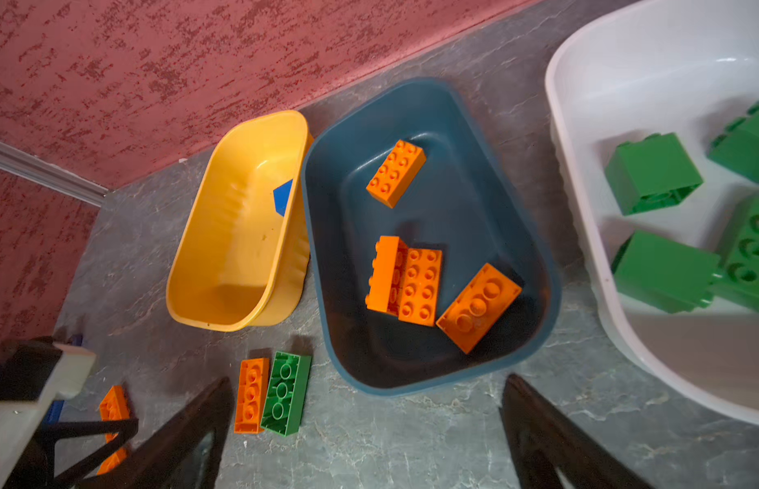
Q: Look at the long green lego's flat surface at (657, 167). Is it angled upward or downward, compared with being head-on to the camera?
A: Upward.
